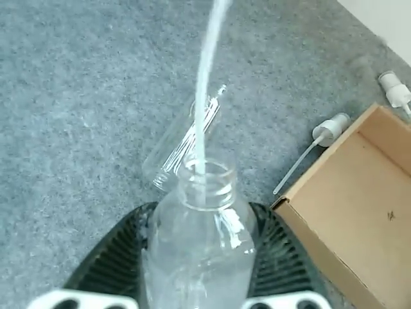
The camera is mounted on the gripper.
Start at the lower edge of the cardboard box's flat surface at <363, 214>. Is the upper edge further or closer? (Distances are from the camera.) Further
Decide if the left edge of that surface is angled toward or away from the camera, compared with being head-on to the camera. Toward
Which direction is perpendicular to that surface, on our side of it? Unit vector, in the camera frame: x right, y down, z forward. x=0.12, y=-0.44, z=-0.89
